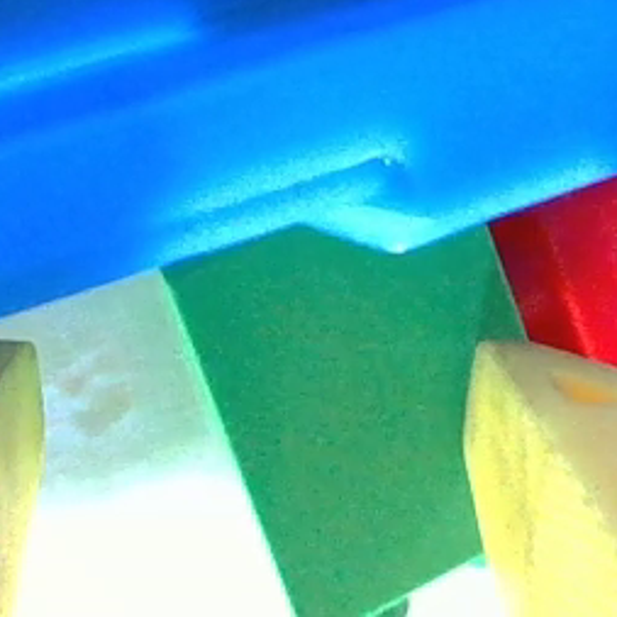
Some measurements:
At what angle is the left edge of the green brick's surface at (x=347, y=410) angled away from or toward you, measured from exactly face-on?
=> toward me by 19 deg
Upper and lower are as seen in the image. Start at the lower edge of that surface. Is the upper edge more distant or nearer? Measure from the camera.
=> nearer
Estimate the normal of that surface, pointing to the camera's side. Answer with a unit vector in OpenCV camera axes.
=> (0.27, 0.26, -0.93)
